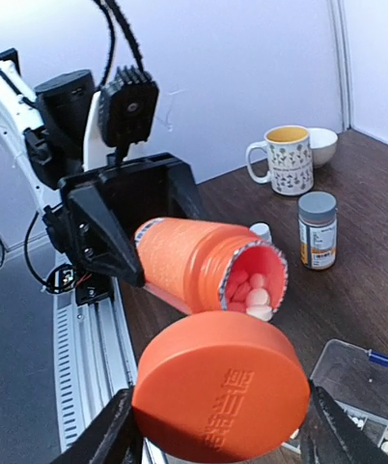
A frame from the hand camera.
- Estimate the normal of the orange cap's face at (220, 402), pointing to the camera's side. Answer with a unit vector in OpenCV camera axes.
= x=0.03, y=0.17, z=-0.98
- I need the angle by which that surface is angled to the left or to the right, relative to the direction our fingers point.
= 6° right
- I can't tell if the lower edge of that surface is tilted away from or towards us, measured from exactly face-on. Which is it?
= away
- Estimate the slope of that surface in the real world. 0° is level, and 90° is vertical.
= 64°
